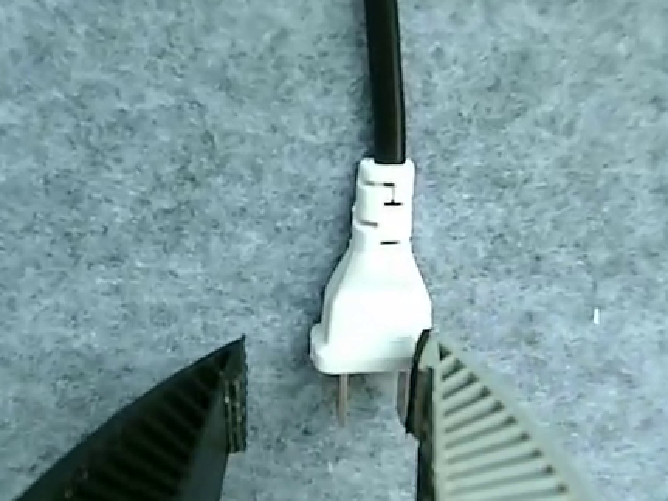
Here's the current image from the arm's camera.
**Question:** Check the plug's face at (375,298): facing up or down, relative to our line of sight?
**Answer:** Down.

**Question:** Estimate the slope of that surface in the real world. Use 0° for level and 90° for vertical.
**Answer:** 6 deg.

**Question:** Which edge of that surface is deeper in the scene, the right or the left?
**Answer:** The right edge.

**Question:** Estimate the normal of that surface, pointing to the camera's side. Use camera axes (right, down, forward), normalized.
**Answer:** [0.12, 0.37, -0.92]

